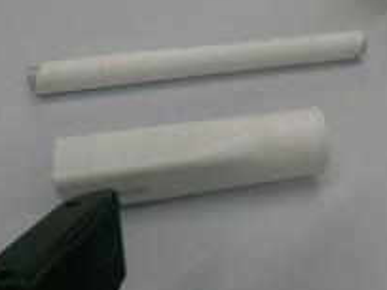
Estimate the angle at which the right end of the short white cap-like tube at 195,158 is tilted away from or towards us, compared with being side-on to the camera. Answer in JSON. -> {"direction": "away", "degrees": 1}
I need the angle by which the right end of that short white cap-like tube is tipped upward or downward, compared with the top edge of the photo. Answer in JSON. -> {"direction": "up", "degrees": 5}
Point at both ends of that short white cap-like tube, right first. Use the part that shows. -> 327,145 and 52,171
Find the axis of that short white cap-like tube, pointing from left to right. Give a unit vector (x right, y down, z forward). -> x=1.00, y=-0.10, z=0.01
